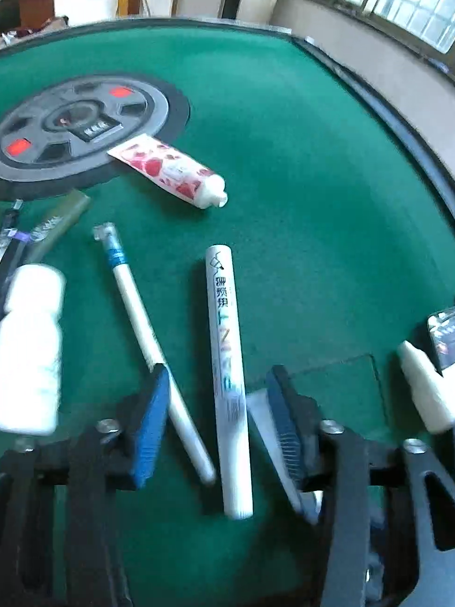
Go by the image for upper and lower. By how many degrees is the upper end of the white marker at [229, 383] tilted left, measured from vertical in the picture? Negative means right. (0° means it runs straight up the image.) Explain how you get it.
Ends: upper [218, 245]; lower [239, 518]
Result: 4
